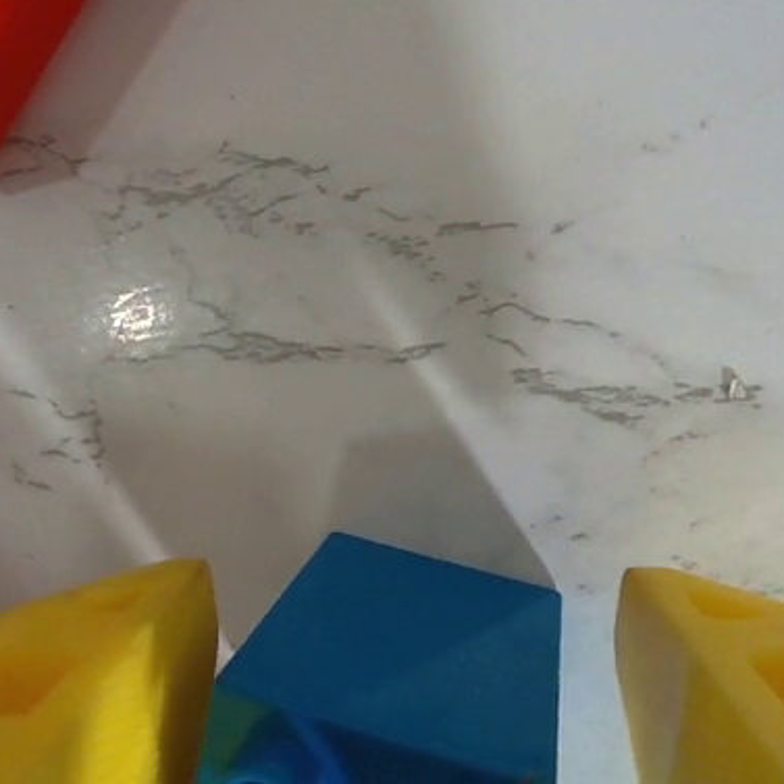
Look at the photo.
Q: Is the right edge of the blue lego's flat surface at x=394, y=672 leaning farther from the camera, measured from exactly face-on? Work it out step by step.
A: Normal (right, down, forward): x=0.14, y=-0.94, z=-0.30
Result: Yes
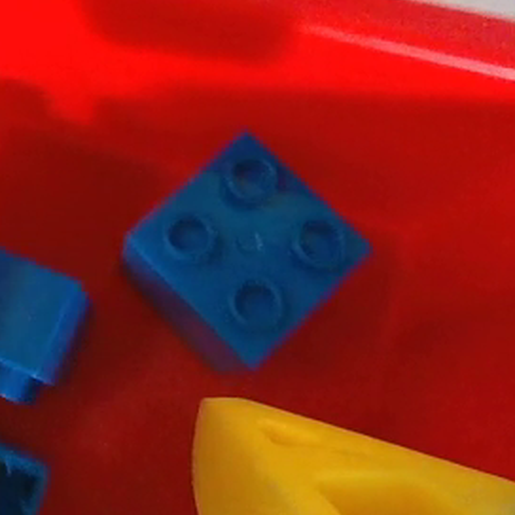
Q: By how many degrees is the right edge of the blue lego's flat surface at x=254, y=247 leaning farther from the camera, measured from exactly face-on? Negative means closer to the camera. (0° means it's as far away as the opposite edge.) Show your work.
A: Normal (right, down, forward): x=0.17, y=-0.12, z=-0.98
Result: 10
